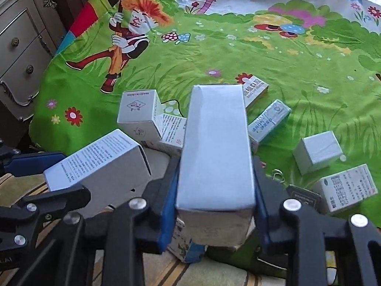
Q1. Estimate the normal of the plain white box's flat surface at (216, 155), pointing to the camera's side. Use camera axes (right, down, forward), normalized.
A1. (-0.14, -0.59, -0.79)

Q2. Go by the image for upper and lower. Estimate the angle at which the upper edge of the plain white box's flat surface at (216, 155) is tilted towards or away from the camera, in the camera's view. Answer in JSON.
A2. {"direction": "away", "degrees": 33}

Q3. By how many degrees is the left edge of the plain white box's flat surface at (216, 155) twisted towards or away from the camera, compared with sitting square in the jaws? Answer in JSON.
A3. {"direction": "away", "degrees": 3}

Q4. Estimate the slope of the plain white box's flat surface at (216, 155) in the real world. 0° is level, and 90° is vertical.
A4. 7°.

